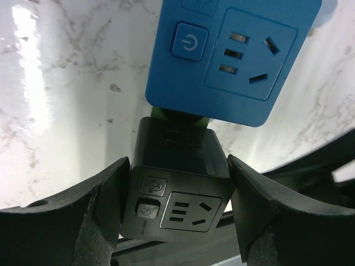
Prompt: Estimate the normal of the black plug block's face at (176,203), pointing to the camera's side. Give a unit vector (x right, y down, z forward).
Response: x=0.07, y=0.45, z=-0.89

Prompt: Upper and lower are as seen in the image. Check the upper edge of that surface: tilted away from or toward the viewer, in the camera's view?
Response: toward the viewer

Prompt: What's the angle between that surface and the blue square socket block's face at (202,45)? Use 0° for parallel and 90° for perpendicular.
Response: 3 degrees

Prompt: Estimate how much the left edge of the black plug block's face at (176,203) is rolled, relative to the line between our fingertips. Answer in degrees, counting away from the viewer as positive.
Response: -5

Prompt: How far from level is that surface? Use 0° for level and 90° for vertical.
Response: 19 degrees

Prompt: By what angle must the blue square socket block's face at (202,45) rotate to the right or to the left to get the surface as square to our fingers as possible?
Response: turn it to the left by 3 degrees

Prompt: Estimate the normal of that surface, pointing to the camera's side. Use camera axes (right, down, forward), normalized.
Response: x=0.04, y=0.49, z=-0.87

